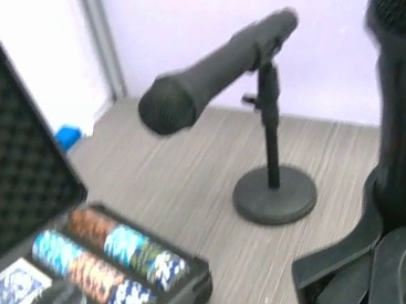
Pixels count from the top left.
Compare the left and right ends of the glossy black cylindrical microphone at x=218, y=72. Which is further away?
The right end
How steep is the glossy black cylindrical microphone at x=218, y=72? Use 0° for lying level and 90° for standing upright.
4°
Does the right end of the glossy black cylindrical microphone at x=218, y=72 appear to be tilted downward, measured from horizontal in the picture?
No
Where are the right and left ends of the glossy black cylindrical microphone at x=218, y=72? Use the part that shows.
x=297, y=16 and x=144, y=124
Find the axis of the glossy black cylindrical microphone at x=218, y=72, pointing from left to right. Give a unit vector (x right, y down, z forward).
[0.58, -0.49, 0.66]
